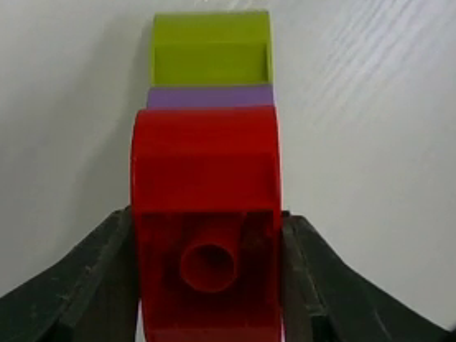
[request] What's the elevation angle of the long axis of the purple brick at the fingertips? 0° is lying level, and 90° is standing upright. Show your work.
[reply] Ends: right (272, 96); left (147, 98)
Axis, left to right (right, down, forward): [1.00, -0.01, -0.08]
Up: [0.20, 0.25, -0.95]
Result: 16°
